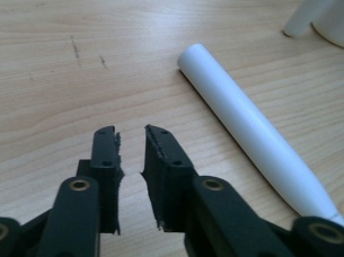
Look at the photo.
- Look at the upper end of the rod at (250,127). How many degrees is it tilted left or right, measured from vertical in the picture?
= Left by 40 deg
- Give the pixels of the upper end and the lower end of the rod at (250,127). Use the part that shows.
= (185,49) and (335,228)
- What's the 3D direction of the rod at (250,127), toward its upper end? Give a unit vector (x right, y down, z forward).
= x=-0.53, y=-0.81, z=0.26
